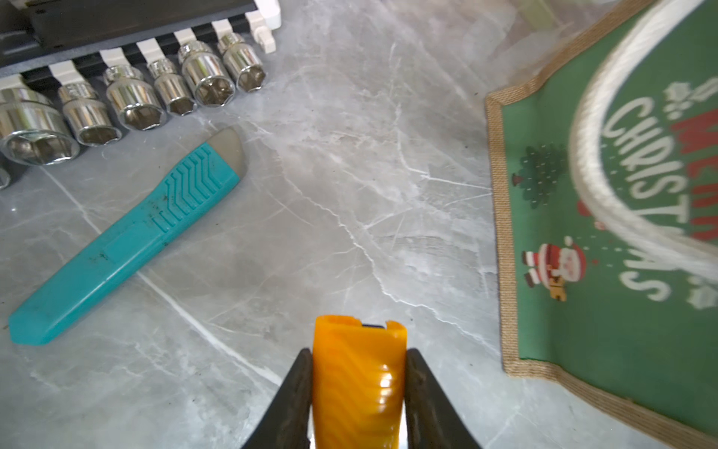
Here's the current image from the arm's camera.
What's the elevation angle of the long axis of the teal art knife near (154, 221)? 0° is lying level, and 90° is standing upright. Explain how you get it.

Ends: left (18, 344); right (243, 140)
Axis, right to left (right, down, forward): [-0.64, 0.72, -0.26]
Up: [0.28, -0.17, -0.95]
Result: 3 degrees

